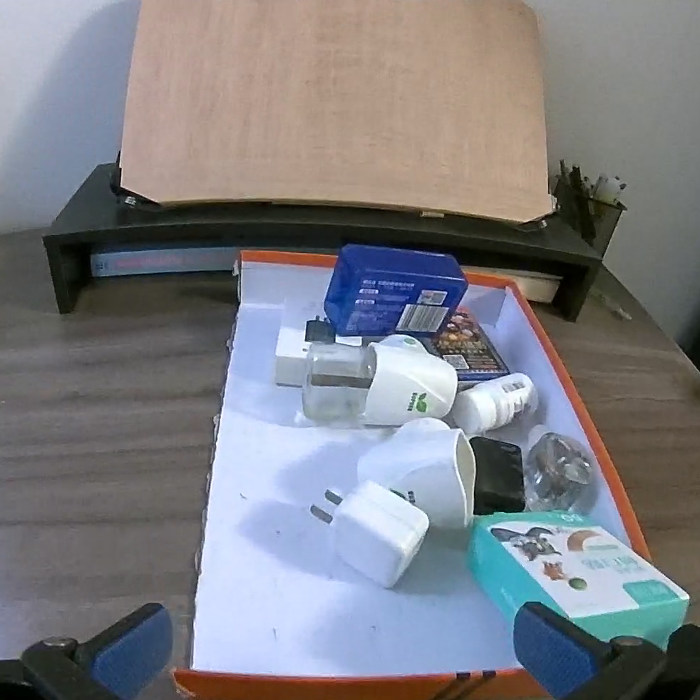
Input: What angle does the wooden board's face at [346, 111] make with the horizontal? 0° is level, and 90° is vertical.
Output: 55°
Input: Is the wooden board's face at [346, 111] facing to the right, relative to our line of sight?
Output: Yes
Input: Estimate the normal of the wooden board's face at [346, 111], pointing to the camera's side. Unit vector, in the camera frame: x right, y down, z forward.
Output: (0.21, 0.04, -0.98)
